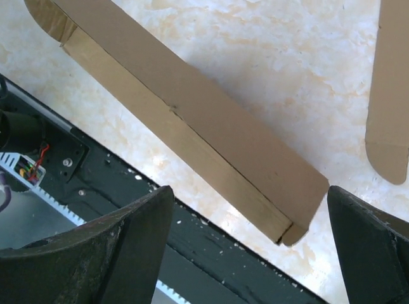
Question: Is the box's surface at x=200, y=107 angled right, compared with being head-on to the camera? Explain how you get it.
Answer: Normal (right, down, forward): (0.39, -0.66, -0.64)
Result: yep

